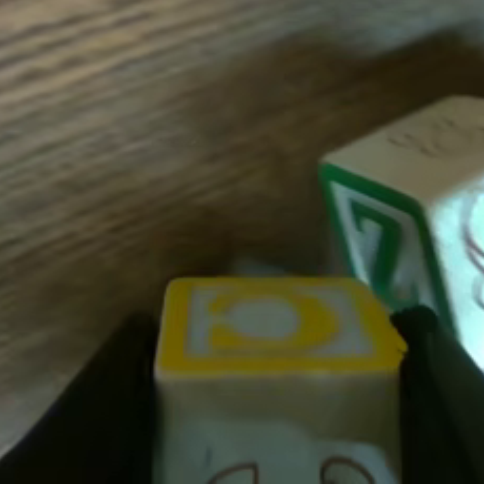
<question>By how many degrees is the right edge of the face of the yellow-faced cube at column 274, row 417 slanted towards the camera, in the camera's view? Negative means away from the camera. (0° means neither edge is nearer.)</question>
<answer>-5</answer>
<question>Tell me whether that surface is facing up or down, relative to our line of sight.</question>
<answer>Down</answer>
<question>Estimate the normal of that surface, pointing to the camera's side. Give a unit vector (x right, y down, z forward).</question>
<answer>[0.03, 0.25, -0.97]</answer>
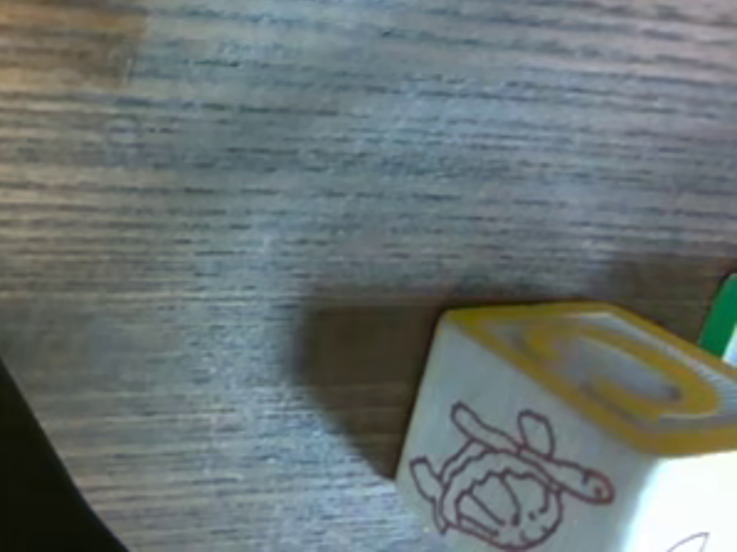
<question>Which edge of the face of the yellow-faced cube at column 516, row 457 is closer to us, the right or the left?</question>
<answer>Right</answer>
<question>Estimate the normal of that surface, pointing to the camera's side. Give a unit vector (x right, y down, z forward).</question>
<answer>[-0.77, 0.07, -0.64]</answer>
